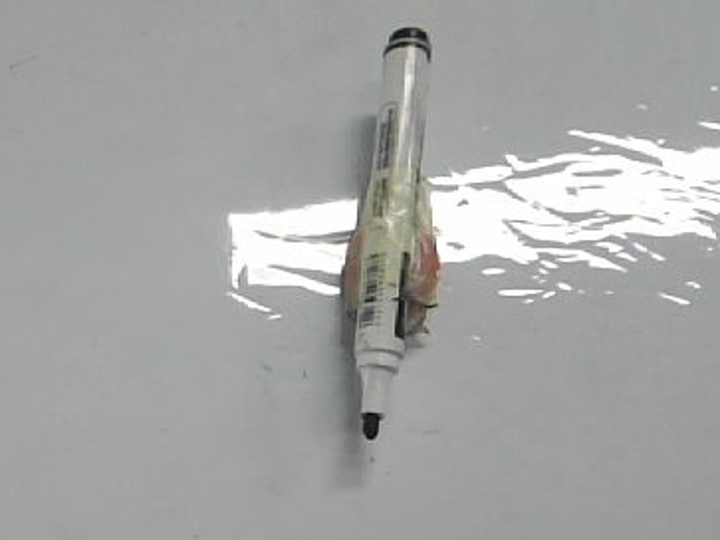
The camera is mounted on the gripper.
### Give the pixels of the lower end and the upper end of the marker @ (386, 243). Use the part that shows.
(366, 439) and (407, 28)

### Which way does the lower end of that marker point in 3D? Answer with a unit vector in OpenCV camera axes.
(-0.08, 0.90, -0.43)

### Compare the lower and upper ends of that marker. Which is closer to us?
the lower end

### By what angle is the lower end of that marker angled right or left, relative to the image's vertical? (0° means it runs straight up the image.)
left by 6°

